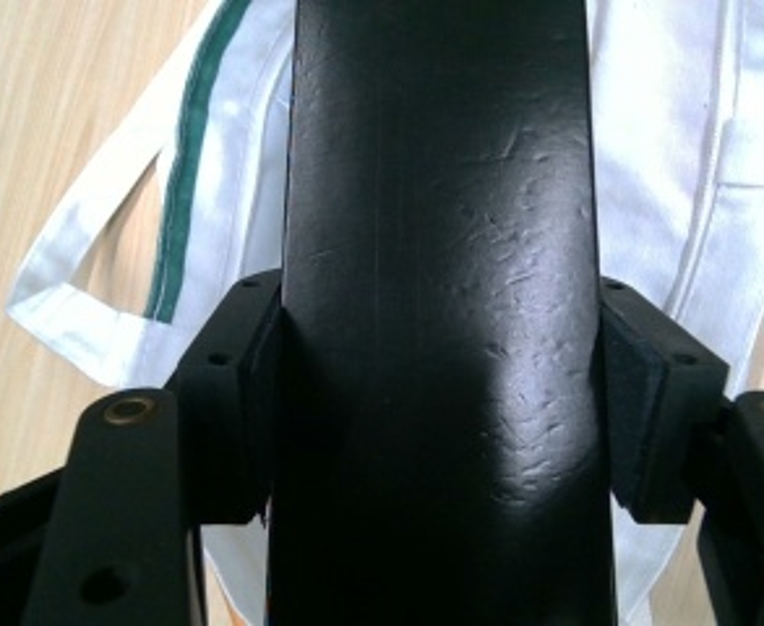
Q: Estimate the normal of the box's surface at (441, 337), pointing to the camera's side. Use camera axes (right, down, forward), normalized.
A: (-0.05, -0.15, -0.99)
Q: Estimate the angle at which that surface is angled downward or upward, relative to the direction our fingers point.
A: 26 deg up
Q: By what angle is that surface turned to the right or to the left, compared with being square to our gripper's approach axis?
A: 2 deg left
